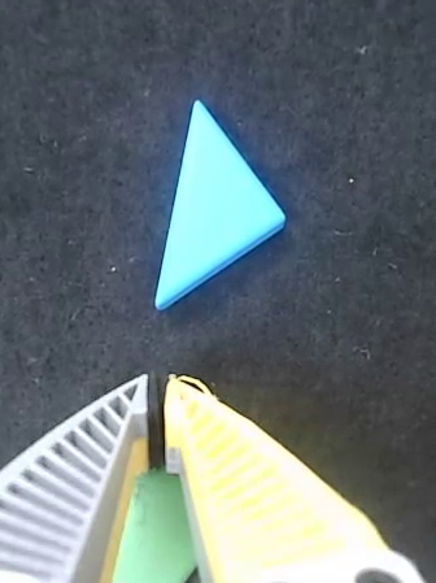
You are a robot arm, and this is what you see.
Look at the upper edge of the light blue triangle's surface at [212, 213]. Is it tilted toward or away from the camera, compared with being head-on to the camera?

Away from the camera

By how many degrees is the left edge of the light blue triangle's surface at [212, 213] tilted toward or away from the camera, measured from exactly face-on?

Away from the camera by 3 degrees

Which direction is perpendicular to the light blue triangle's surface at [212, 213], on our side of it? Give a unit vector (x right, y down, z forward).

[-0.04, -0.11, -0.99]

